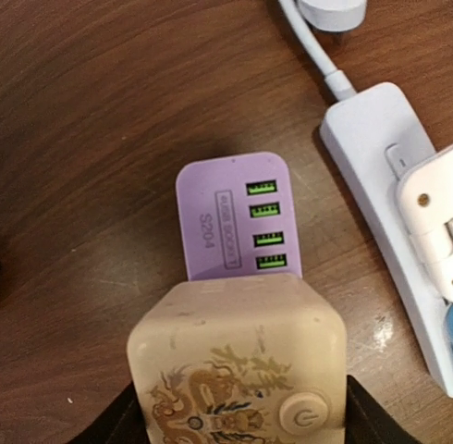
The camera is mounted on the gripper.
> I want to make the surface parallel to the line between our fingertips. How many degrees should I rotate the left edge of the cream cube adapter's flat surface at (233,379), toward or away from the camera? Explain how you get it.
Normal (right, down, forward): [-0.06, -0.06, -1.00]
Line between the fingertips: [1.00, 0.00, -0.06]
Result: 0°
